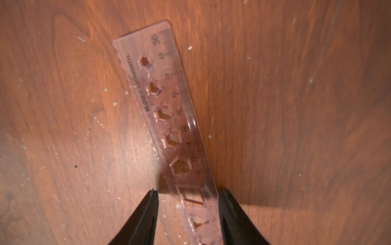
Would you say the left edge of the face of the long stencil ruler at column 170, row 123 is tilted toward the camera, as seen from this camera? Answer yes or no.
no
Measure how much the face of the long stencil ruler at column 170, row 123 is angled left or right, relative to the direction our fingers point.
left by 6°
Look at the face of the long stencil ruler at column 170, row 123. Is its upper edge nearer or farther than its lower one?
nearer
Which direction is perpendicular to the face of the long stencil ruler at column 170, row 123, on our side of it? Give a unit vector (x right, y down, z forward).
[-0.08, 0.31, -0.95]
